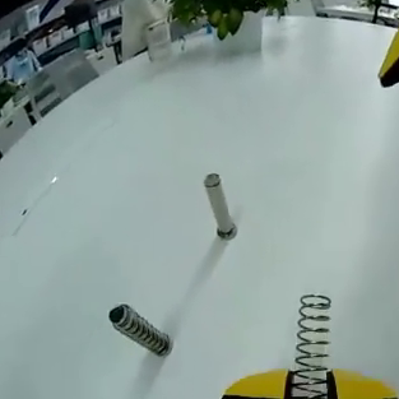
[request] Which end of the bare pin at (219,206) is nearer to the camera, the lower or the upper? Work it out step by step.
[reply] Ends: lower (229,239); upper (210,173)
Axis, upper to lower (right, down, forward): x=0.27, y=0.70, z=0.67
Result: upper
